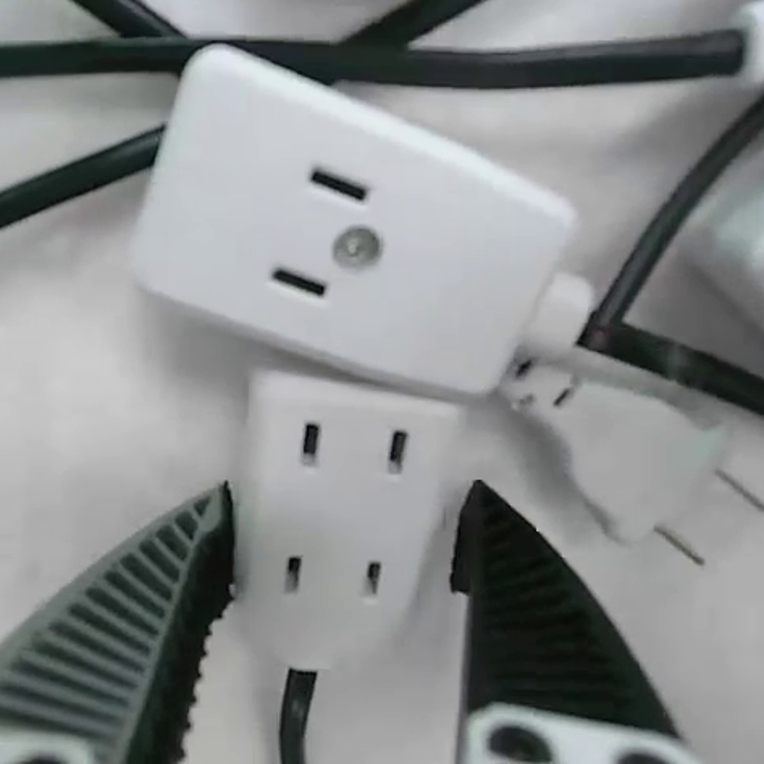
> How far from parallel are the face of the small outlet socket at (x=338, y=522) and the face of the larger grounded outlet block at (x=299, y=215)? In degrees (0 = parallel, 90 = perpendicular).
3 degrees.
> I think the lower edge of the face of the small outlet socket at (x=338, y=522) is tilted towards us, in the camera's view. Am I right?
No.
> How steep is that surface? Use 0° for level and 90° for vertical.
1 degree.
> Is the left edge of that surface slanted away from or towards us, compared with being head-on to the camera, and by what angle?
Towards us by 4 degrees.
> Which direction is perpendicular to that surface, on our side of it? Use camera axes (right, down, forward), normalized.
x=0.12, y=0.38, z=-0.92
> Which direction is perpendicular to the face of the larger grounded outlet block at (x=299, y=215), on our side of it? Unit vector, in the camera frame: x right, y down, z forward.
x=0.17, y=0.39, z=-0.90
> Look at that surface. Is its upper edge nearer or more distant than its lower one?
Nearer.
